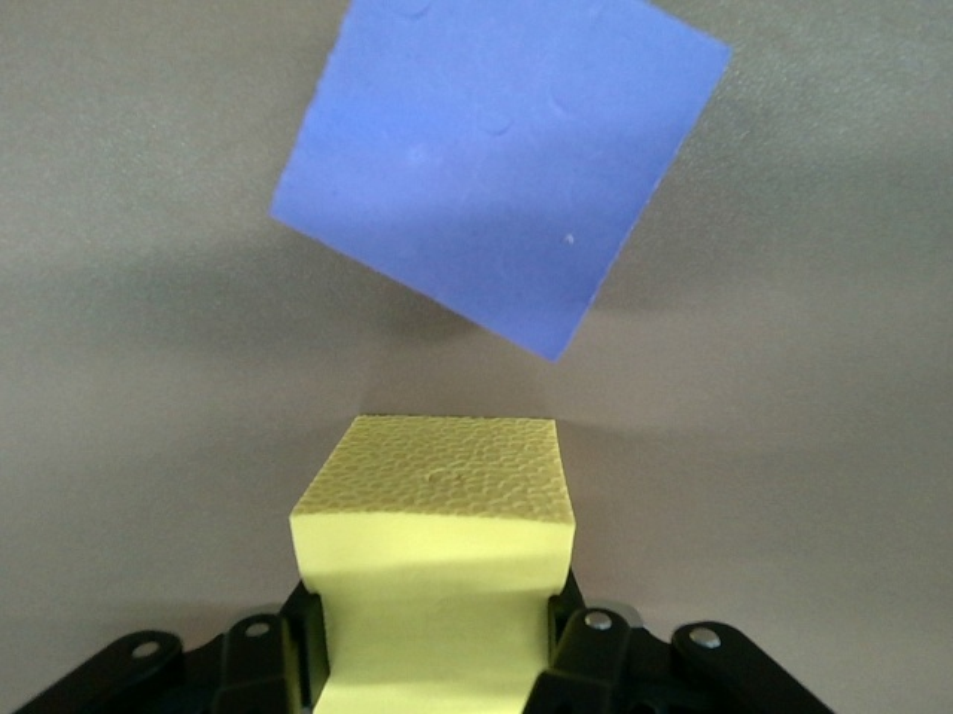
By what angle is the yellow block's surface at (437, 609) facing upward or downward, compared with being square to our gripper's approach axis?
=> 9 degrees downward
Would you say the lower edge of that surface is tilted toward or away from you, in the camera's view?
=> away from me
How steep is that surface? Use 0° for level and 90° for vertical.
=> 3 degrees
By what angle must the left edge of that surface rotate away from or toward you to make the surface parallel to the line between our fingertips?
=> turn it 1 degree toward me
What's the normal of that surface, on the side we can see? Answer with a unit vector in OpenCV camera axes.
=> [-0.01, 0.26, -0.97]
